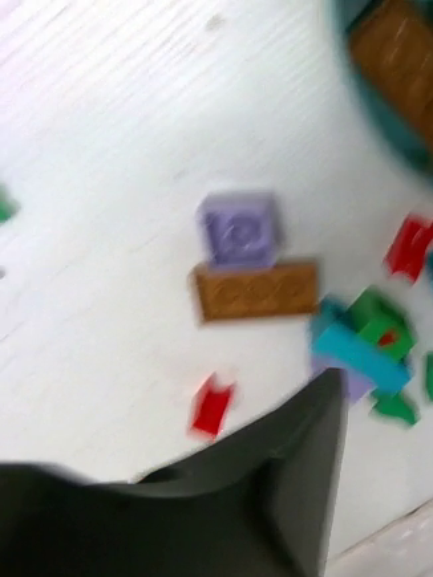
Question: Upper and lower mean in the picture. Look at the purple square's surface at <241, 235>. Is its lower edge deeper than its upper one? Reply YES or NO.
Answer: YES

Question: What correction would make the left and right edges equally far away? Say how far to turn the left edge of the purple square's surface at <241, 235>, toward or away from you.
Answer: turn it 4° toward me

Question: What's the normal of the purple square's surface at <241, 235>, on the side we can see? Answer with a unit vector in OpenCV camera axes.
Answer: (-0.09, 0.43, -0.90)

